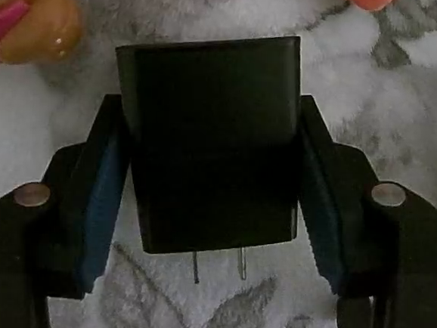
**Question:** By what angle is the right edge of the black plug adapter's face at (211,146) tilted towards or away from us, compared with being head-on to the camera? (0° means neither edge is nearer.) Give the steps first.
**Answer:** Normal (right, down, forward): [0.07, 0.34, -0.94]
Result: Away from us by 3 deg.

